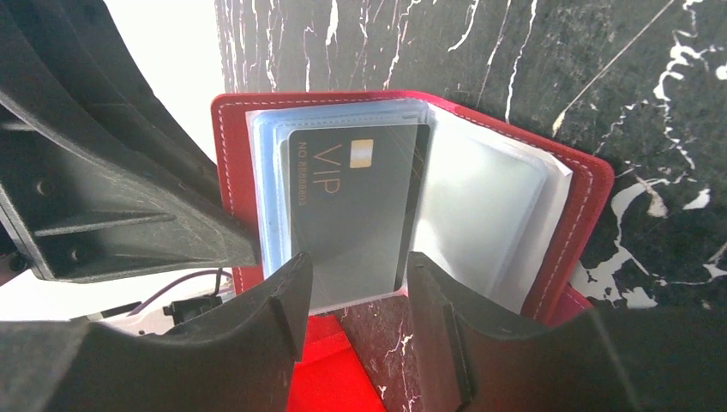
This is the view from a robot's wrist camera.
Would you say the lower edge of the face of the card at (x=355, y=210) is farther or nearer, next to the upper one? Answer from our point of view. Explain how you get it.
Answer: Normal (right, down, forward): [0.30, 0.51, -0.81]
Result: Farther.
